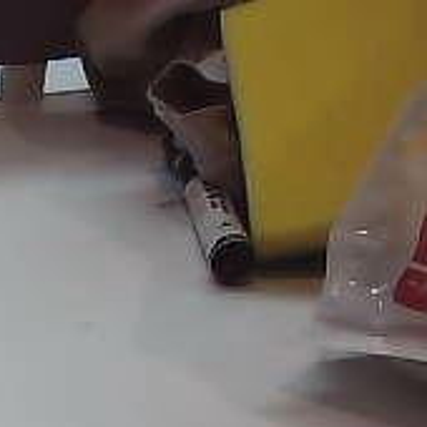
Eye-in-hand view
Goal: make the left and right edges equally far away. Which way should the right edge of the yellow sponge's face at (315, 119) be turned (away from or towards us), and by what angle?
turn it 2° away from us

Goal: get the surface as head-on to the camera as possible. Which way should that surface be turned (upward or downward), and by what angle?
turn it 28° down

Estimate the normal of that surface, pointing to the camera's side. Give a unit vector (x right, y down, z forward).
[-0.09, -0.42, -0.90]

